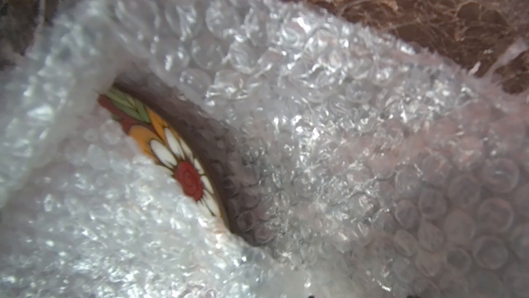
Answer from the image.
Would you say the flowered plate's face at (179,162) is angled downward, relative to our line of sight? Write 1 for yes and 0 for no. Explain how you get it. Normal (right, down, forward): [-0.48, 0.18, -0.86]
Result: 1
